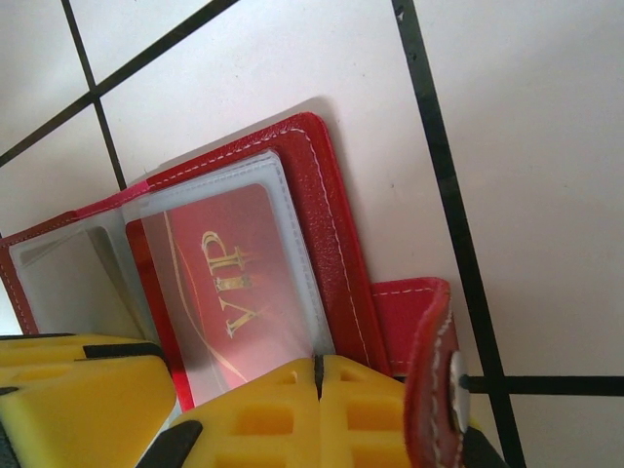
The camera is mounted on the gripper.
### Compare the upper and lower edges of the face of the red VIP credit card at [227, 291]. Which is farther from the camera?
the lower edge

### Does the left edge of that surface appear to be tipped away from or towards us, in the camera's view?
away from us

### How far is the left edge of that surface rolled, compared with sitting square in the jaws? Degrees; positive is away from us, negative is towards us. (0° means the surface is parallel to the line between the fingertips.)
27

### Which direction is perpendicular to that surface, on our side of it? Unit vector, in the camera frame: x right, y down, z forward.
x=-0.46, y=0.18, z=-0.87

